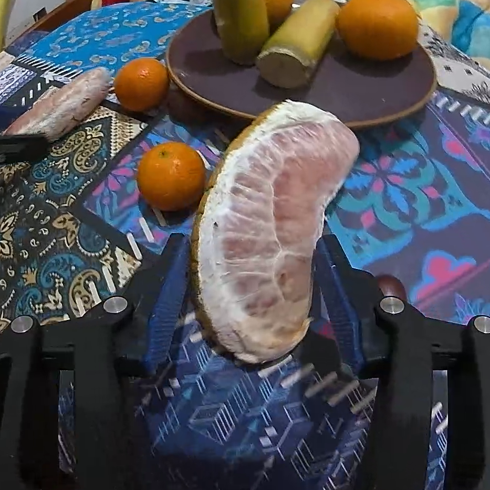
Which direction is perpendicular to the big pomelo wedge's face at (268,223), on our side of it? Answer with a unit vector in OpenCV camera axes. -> [0.27, -0.14, -0.95]
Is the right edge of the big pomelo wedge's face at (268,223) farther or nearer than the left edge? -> Farther
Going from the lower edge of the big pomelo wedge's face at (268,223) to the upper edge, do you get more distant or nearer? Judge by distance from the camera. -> More distant
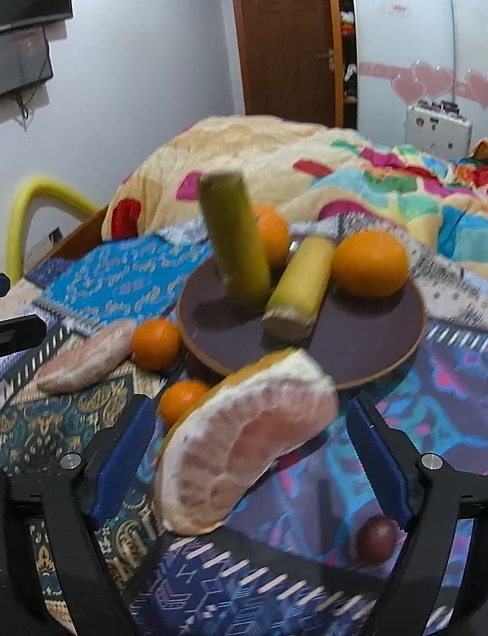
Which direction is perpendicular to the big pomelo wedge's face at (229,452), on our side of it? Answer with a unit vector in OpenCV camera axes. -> [0.20, -0.16, -0.97]
